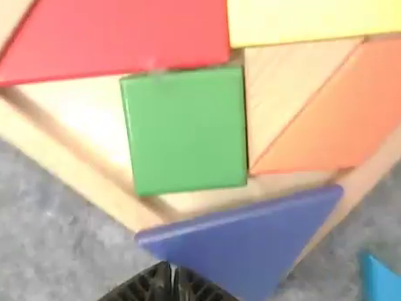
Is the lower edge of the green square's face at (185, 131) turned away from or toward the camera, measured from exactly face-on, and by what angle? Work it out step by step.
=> Normal (right, down, forward): [0.01, 0.18, -0.98]
Result: 7° away from the camera
